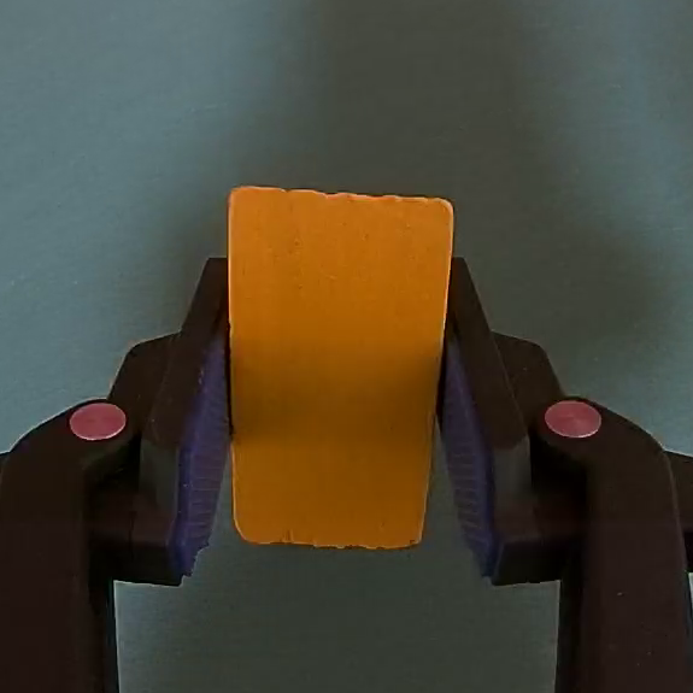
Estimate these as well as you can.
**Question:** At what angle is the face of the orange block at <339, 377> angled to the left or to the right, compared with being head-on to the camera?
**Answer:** 1° left.

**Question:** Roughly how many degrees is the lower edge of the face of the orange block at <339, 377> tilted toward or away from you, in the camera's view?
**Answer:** 29° away.

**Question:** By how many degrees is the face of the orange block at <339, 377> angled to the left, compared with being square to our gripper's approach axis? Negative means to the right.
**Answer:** 1

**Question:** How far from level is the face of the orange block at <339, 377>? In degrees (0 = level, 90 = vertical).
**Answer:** 48°.

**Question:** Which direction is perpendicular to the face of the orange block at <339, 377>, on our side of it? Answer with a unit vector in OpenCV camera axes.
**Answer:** [-0.01, 0.45, -0.89]

